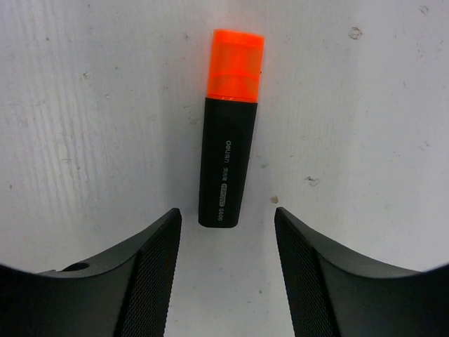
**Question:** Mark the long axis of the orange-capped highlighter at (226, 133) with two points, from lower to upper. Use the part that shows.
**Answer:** (216, 227) and (237, 31)

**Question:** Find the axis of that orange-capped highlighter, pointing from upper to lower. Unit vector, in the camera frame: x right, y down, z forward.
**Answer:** [-0.10, 0.94, 0.33]

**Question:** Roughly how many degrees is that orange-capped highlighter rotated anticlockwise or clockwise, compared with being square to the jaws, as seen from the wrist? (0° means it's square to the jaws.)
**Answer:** Clockwise by 7°.

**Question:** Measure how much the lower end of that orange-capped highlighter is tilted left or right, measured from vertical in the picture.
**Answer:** Left by 6°.

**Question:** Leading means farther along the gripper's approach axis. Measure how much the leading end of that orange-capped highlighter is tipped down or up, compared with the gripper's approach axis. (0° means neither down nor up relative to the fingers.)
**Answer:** Up by 60°.

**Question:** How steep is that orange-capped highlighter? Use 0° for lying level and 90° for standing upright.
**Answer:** 3°.

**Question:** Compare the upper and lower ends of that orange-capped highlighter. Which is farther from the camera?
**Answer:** The lower end.

